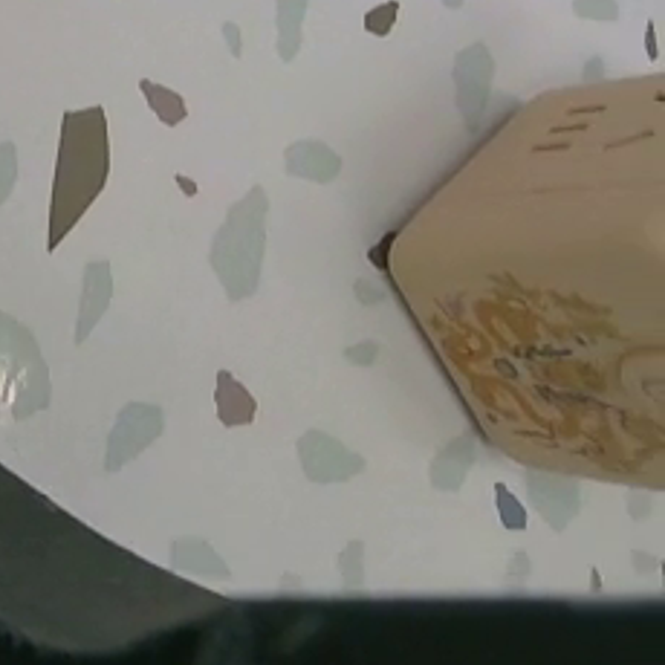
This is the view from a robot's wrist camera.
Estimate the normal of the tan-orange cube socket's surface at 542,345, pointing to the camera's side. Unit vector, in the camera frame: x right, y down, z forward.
[-0.56, 0.62, -0.55]
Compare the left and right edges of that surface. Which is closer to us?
Right.
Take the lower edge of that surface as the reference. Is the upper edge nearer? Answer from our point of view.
Yes.
